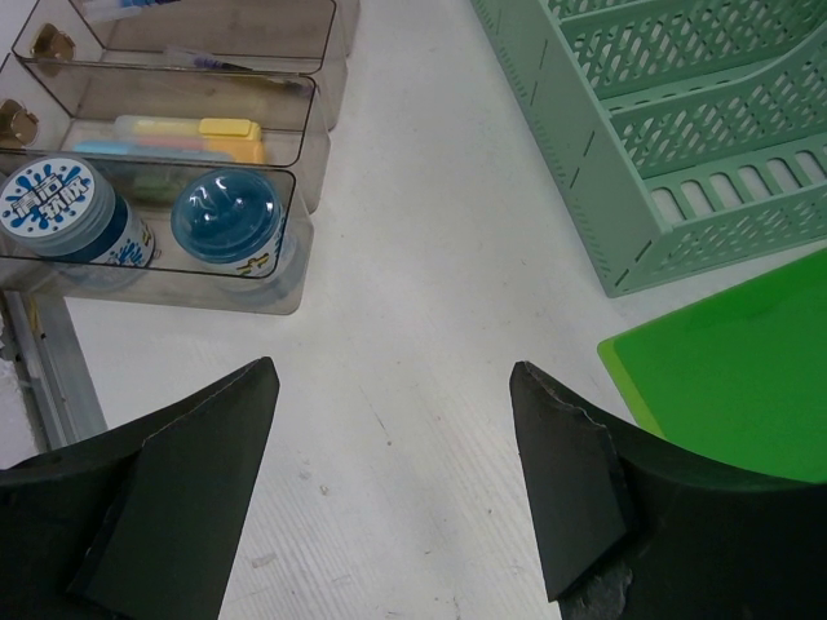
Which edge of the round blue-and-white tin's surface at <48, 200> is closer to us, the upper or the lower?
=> Lower.
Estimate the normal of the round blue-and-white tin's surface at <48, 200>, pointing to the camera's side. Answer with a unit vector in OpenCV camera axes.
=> (-0.02, -0.39, -0.92)
